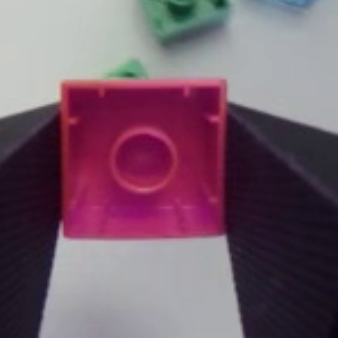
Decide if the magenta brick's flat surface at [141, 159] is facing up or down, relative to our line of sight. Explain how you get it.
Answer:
Normal (right, down, forward): x=0.04, y=0.21, z=-0.98
Result: Down
